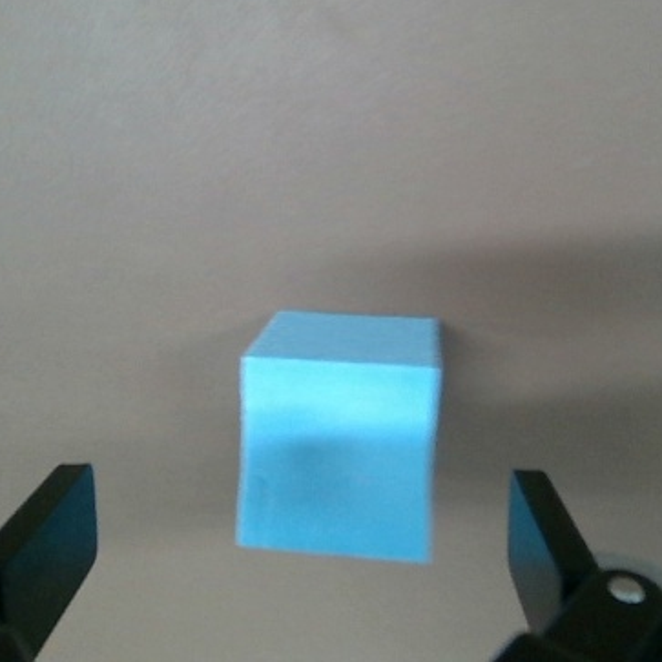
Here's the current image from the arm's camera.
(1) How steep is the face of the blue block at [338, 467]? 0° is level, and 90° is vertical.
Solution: 6 degrees
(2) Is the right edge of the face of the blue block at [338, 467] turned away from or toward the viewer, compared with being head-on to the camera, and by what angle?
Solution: 8 degrees toward
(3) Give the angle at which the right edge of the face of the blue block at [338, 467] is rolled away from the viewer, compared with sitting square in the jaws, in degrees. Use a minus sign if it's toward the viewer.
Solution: -7
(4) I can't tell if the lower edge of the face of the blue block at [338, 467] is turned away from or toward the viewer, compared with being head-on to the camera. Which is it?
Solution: Away
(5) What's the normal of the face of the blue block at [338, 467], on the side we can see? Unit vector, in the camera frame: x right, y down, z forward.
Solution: (-0.14, 0.15, -0.98)
